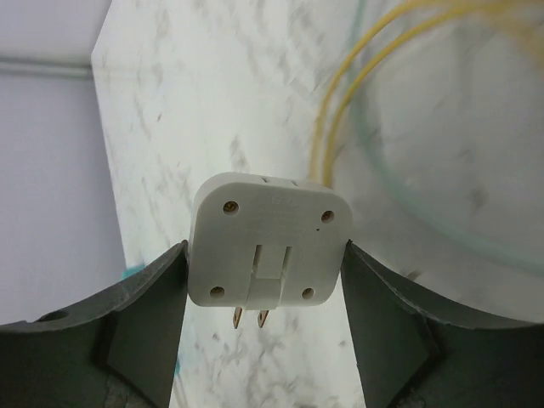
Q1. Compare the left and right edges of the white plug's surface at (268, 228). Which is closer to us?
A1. left

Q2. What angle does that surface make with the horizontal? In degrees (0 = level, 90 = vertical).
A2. 65°

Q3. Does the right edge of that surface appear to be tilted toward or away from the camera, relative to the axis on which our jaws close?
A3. away

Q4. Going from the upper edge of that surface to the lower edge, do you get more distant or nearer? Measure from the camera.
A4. more distant

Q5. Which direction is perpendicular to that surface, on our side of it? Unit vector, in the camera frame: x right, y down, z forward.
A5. [0.22, 0.34, -0.91]

